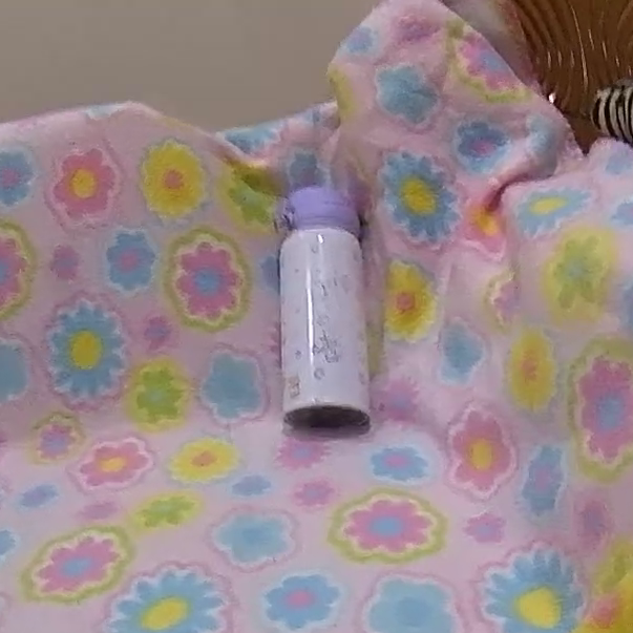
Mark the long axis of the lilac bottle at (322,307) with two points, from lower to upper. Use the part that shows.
(325,428) and (317,187)
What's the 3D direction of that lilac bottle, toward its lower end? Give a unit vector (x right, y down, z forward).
(0.01, 0.90, -0.45)
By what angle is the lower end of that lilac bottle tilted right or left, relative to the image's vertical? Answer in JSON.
{"direction": "right", "degrees": 2}
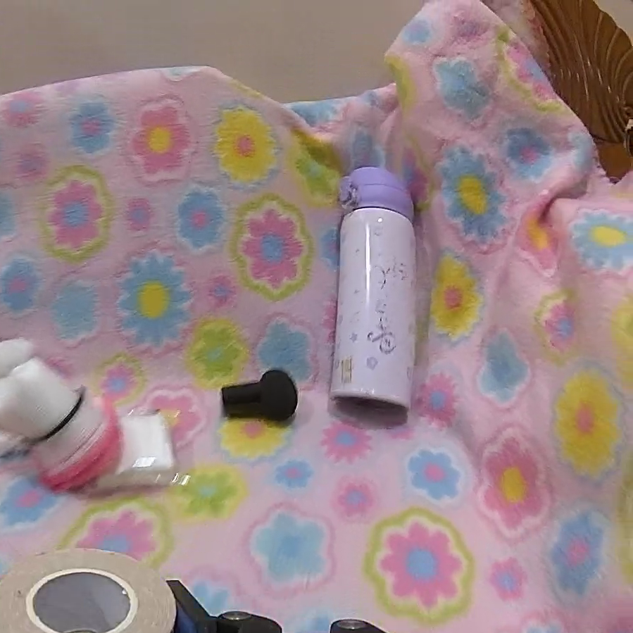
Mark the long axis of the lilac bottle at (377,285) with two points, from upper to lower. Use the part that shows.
(374,167) and (370,403)
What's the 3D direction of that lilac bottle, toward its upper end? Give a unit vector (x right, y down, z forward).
(0.10, -0.95, 0.31)
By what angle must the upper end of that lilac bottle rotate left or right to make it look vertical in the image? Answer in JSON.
{"turn": "left", "degrees": 1}
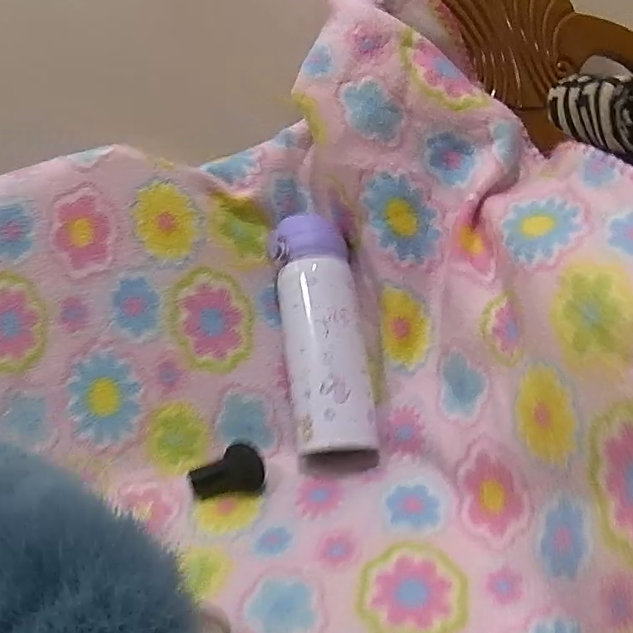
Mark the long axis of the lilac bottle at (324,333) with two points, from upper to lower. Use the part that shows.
(302,213) and (339,455)
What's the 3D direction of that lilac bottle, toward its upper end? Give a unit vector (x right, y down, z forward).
(-0.12, -0.91, 0.39)
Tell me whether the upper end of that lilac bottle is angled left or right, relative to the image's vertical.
left
